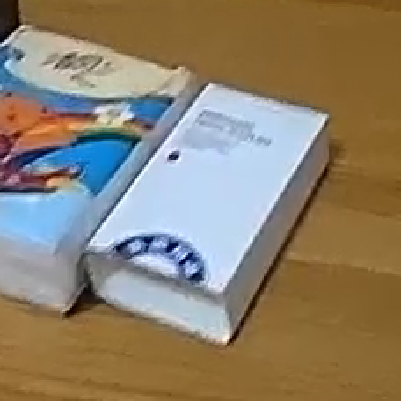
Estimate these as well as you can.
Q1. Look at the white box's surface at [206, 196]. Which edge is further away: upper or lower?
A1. Upper.

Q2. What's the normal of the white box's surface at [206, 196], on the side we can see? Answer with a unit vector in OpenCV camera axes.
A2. [0.02, -0.70, -0.72]

